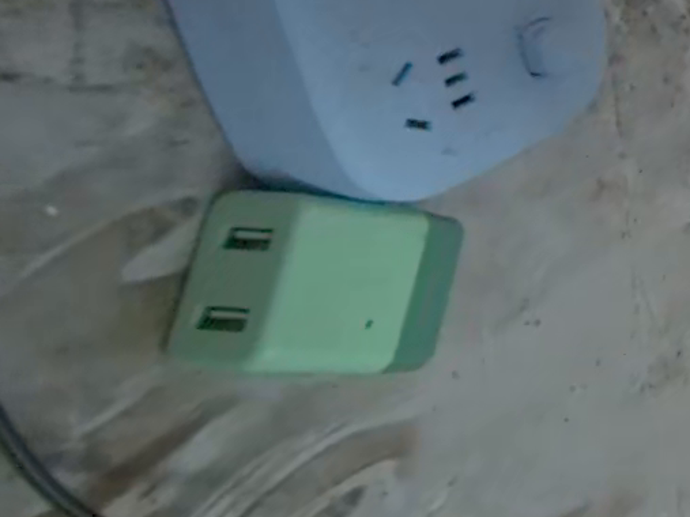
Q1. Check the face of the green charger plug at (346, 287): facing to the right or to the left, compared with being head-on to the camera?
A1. Right.

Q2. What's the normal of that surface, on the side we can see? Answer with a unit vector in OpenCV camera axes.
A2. (0.62, 0.09, -0.78)

